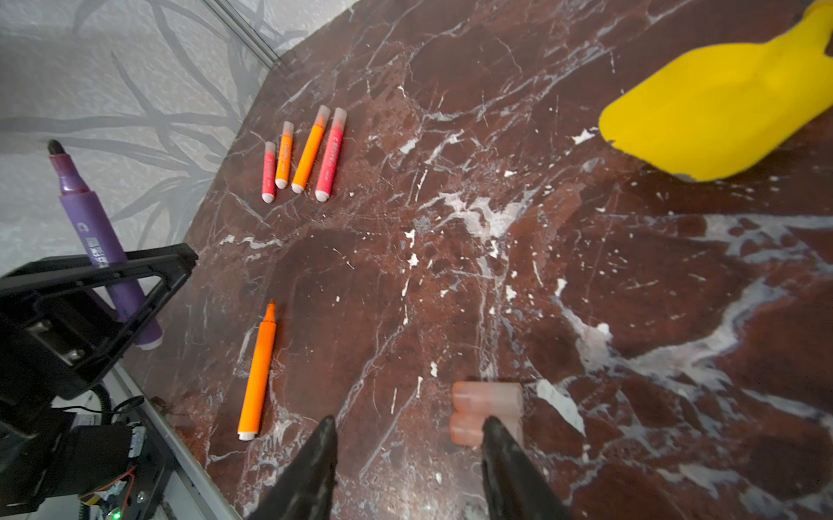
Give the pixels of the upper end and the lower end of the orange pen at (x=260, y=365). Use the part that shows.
(x=273, y=300) and (x=245, y=440)
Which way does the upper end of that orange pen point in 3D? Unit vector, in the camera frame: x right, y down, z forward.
x=-0.04, y=-0.87, z=0.50
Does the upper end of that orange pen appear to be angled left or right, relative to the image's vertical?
Right.
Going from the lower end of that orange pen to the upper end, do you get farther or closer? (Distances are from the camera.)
Farther.
